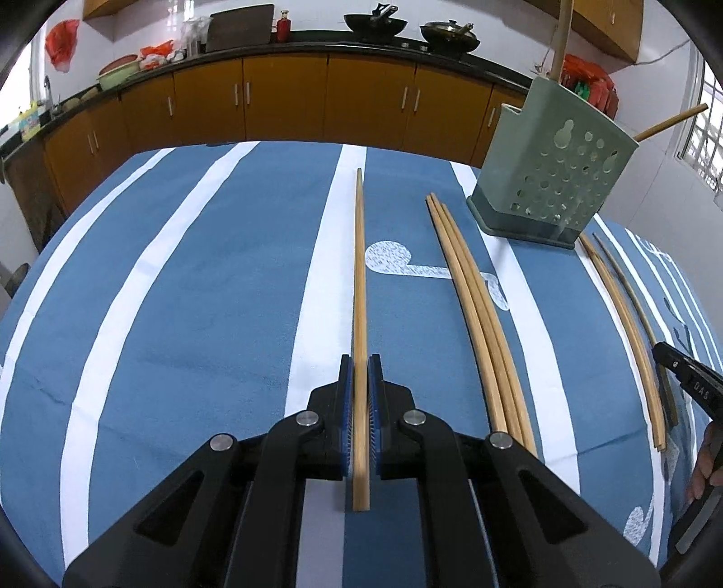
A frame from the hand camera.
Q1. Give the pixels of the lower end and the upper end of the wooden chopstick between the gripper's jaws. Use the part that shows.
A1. column 362, row 511 and column 358, row 168

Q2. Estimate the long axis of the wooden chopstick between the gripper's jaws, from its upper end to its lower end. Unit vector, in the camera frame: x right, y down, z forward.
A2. x=0.01, y=0.78, z=-0.63

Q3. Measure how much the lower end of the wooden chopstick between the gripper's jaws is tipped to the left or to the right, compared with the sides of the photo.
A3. 1 degree to the right

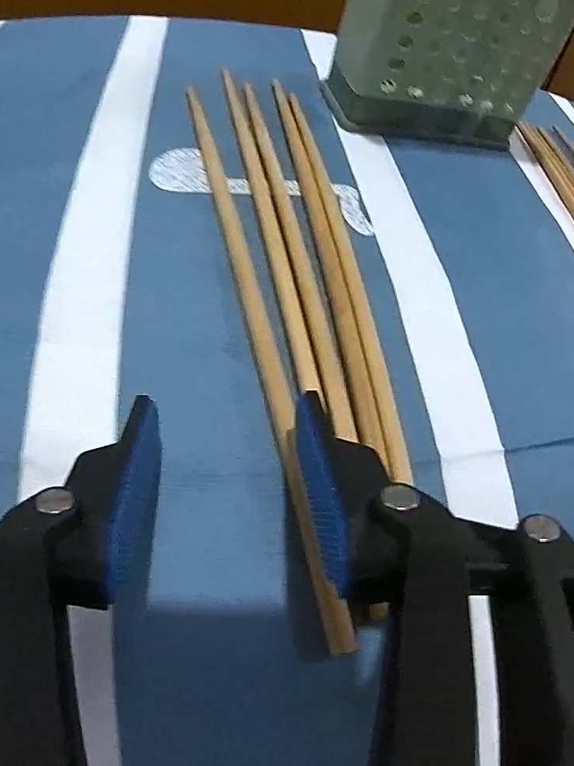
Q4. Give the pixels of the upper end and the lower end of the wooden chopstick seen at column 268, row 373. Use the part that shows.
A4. column 193, row 87 and column 338, row 655

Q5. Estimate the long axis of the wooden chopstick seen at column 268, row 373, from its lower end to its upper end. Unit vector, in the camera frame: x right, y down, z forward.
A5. x=-0.25, y=-0.89, z=0.39

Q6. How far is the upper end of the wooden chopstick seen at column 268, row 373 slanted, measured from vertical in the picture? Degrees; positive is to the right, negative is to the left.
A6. -14

